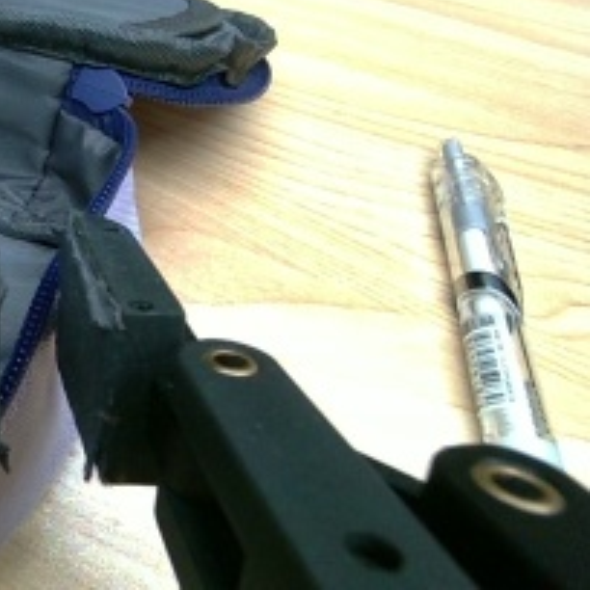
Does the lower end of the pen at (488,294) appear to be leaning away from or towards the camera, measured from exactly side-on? Towards the camera.
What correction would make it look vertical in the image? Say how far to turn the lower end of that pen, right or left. Turn it 11 deg left.
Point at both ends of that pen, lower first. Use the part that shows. (522,462) and (458,139)
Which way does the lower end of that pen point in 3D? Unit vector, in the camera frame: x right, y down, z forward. (-0.04, 0.78, -0.62)
